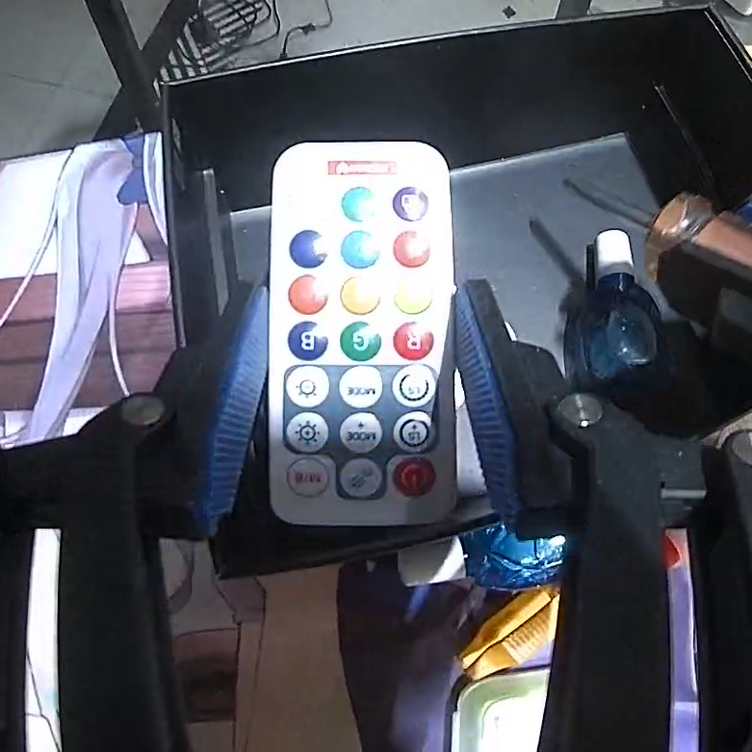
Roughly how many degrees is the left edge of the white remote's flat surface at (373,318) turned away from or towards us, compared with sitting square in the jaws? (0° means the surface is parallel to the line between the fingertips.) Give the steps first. Normal (right, down, forward): (0.02, -0.02, -1.00)
Line between the fingertips: (1.00, 0.00, 0.04)
Result: 1 degree away
